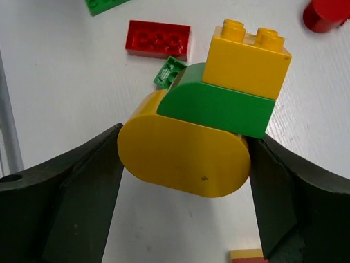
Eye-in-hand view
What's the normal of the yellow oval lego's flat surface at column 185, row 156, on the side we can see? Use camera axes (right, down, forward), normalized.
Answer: (-0.14, 0.46, -0.88)
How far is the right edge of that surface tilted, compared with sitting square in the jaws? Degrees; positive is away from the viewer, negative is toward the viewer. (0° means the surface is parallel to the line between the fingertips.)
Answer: -3
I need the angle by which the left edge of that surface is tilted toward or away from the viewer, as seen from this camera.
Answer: away by 7°
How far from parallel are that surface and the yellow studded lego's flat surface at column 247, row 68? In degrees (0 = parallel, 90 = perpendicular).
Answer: 1°
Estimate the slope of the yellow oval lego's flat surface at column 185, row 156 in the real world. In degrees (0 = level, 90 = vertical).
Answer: 28°
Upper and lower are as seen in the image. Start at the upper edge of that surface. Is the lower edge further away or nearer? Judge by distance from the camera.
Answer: further away
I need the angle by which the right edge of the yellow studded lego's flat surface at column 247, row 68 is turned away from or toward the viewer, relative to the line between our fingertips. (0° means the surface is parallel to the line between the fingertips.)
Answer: toward by 4°
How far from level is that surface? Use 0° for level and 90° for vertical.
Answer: 29°
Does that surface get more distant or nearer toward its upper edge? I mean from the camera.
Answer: nearer
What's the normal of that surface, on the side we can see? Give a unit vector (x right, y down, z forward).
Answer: (-0.15, 0.47, -0.87)
